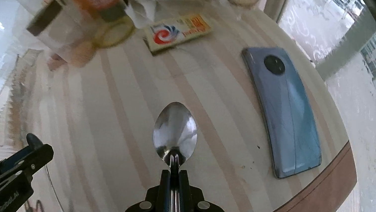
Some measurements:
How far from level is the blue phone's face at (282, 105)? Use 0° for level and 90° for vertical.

2°

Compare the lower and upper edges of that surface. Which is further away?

Upper

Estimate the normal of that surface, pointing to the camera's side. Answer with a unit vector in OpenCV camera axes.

x=-0.03, y=-0.33, z=-0.94

